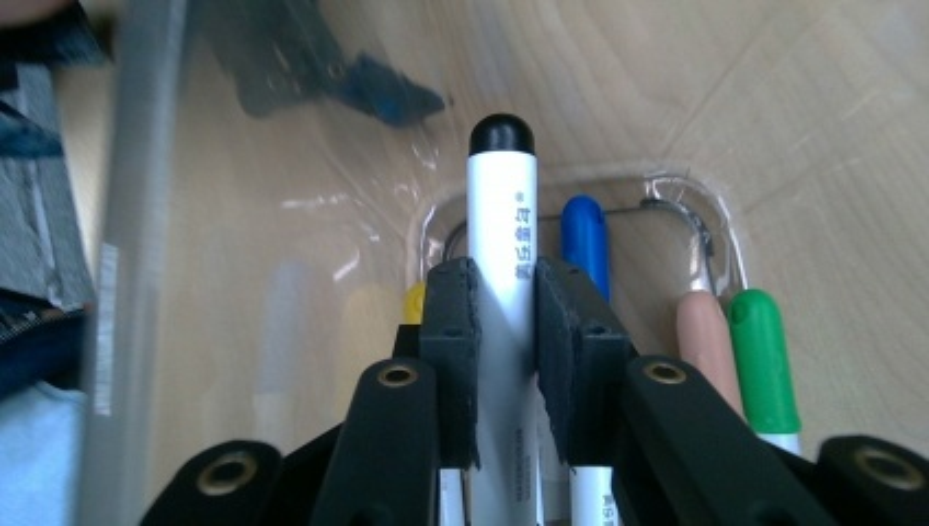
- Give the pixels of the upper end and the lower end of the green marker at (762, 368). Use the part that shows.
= (749, 290) and (778, 452)
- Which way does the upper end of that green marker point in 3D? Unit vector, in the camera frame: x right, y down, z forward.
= (-0.03, -0.97, 0.25)
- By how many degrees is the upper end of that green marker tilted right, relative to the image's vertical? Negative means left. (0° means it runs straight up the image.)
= -10
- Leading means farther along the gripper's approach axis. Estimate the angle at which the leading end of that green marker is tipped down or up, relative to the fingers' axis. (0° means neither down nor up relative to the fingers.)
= Up by 58°
